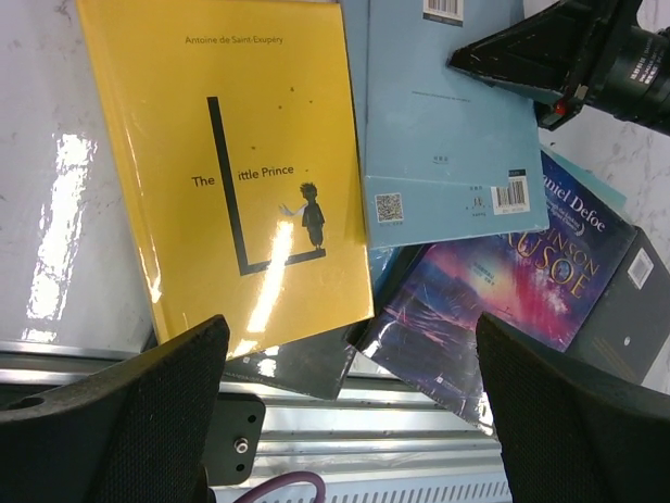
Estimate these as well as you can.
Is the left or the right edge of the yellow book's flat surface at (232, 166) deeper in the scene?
The right edge.
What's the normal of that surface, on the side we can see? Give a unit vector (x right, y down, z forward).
[0.41, 0.16, -0.90]
